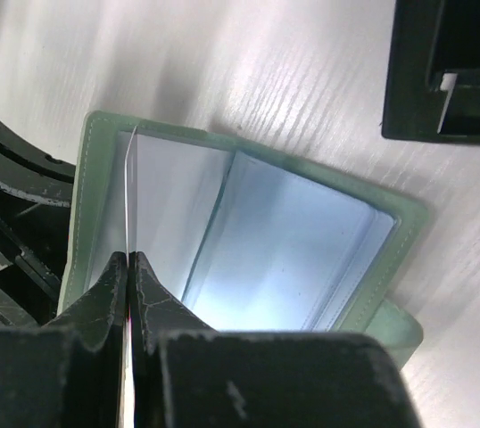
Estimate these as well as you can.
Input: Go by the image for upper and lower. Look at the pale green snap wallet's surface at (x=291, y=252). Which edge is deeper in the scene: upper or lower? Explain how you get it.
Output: Normal (right, down, forward): [-0.34, 0.13, -0.93]
Result: lower
